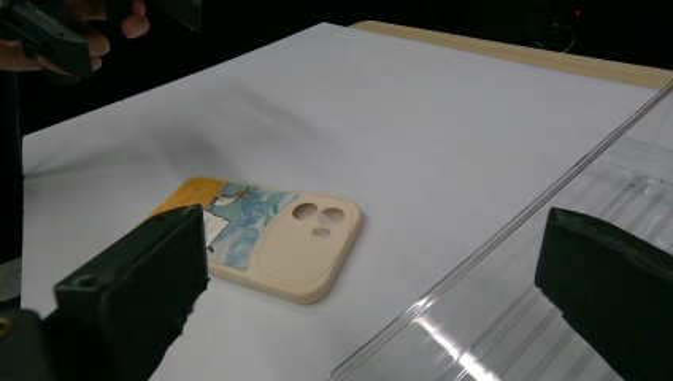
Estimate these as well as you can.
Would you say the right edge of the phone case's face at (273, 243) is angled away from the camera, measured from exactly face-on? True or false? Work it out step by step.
Normal (right, down, forward): x=-0.13, y=-0.74, z=-0.67
Result: False
